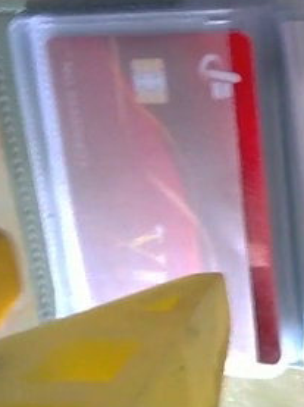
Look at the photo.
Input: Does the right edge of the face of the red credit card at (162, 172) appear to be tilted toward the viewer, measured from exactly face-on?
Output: Yes
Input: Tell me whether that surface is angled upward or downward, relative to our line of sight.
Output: Downward
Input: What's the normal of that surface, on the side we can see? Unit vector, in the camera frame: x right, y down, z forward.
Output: [-0.53, 0.40, -0.75]
